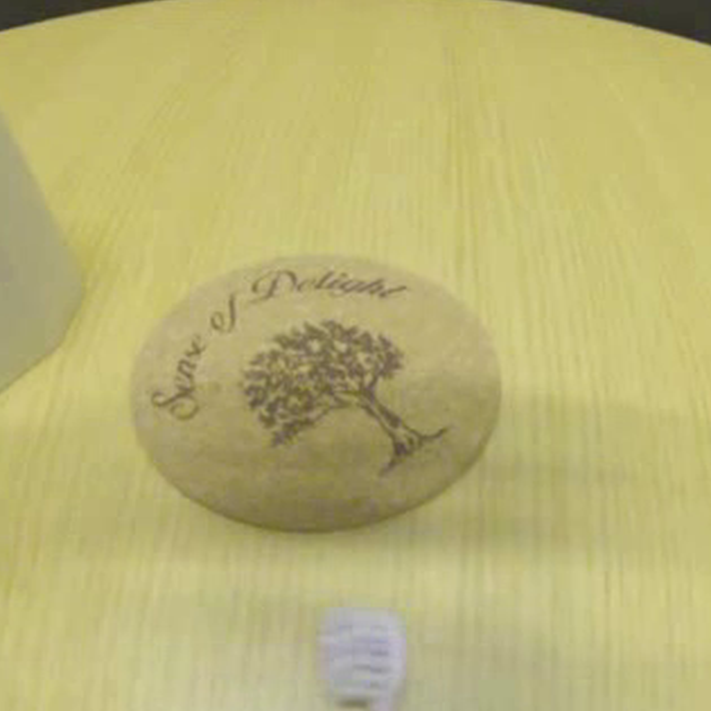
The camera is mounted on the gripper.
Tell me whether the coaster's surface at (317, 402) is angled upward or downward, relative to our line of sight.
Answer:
upward
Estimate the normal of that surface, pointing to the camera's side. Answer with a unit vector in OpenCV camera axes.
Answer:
(0.03, -0.61, -0.79)
